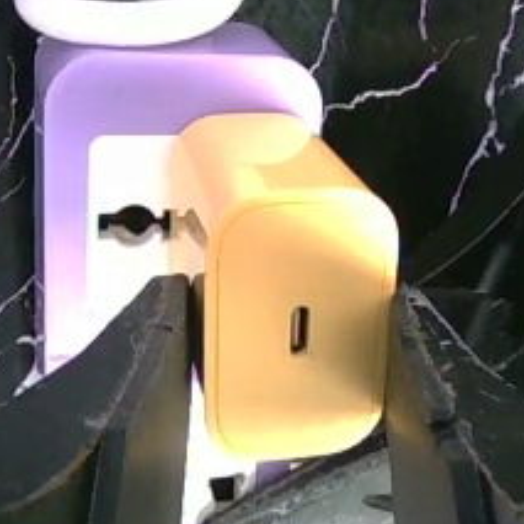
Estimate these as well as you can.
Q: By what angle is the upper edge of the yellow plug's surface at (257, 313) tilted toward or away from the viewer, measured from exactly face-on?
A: Toward the viewer by 20 degrees.
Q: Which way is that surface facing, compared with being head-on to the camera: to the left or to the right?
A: To the right.
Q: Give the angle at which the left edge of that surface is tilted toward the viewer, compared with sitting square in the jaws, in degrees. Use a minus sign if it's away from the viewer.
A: 15
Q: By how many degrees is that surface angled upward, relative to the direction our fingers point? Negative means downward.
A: 37
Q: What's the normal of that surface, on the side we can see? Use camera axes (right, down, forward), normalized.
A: [0.21, 0.28, -0.94]
